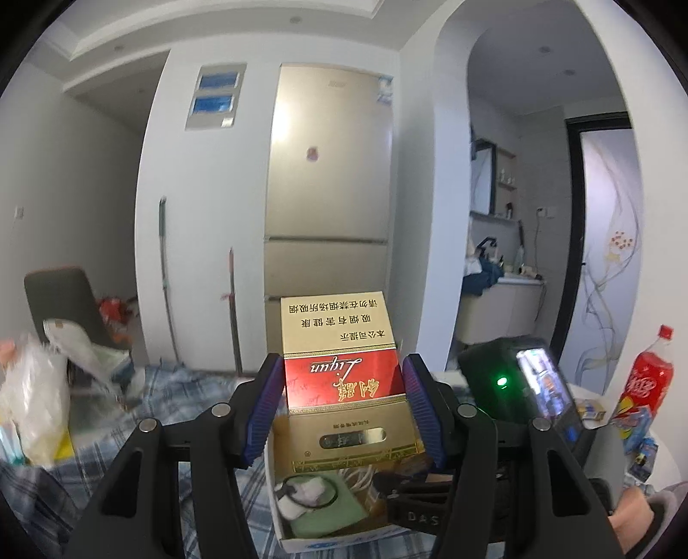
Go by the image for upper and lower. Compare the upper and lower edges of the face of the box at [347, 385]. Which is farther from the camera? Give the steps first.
Normal (right, down, forward): x=0.07, y=-0.55, z=-0.83
Result: Upper
